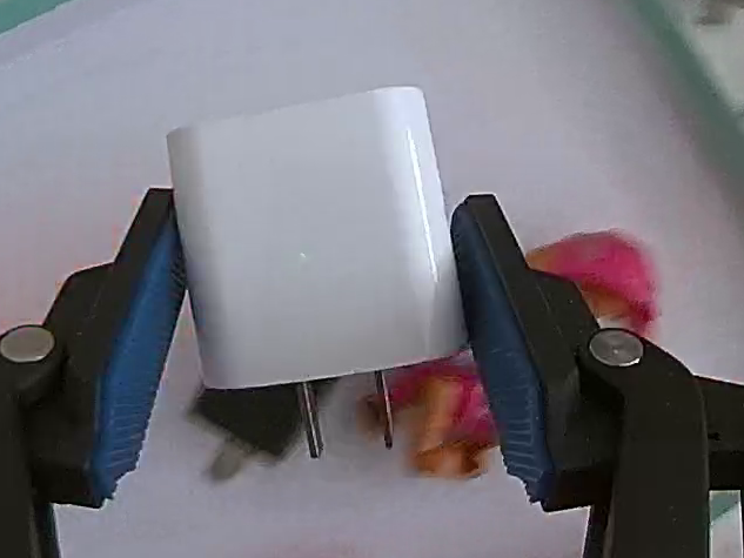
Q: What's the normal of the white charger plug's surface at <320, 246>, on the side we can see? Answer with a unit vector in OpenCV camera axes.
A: [0.03, 0.14, -0.99]
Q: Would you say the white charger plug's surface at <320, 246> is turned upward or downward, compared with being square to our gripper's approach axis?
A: upward
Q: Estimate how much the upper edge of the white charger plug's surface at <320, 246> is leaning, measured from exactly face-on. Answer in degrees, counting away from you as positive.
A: -5
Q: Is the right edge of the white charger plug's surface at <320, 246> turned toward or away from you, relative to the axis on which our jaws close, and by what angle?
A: 3 degrees toward me
